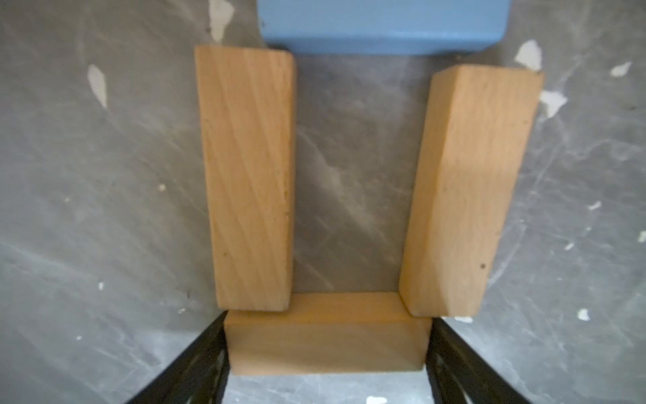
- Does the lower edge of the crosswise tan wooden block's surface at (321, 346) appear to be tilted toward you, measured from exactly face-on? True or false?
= false
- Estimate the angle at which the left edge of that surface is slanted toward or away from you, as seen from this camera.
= toward by 1°
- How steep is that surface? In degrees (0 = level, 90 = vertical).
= 2°
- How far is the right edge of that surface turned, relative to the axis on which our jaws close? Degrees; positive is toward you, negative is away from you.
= -1
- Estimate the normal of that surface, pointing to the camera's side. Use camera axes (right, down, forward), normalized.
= x=0.02, y=0.29, z=-0.96
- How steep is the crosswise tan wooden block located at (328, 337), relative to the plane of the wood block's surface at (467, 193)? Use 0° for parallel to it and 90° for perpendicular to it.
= 2°
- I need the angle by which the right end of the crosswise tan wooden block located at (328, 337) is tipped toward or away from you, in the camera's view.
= away by 1°
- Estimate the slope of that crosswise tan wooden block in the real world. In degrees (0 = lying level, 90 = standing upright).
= 2°
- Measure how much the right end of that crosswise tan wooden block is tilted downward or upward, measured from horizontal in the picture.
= up by 4°
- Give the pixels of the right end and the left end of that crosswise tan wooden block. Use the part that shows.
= (433, 329) and (221, 345)
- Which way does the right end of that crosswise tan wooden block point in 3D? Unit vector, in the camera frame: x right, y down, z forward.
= x=1.00, y=-0.05, z=0.03
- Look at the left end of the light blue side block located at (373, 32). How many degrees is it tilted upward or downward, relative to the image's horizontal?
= 0°
